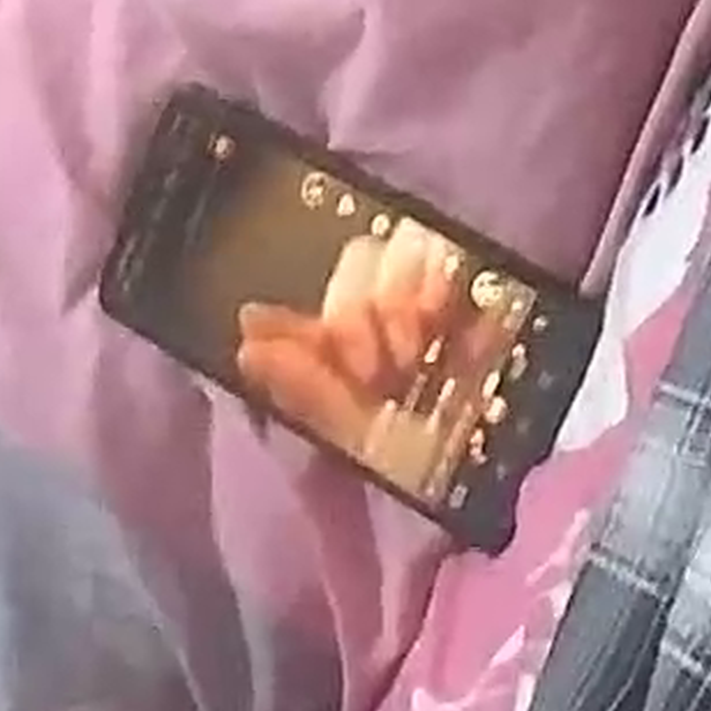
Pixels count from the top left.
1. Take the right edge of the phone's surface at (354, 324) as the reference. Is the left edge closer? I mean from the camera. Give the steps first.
Normal (right, down, forward): [-0.56, 0.08, -0.82]
Result: Nope.
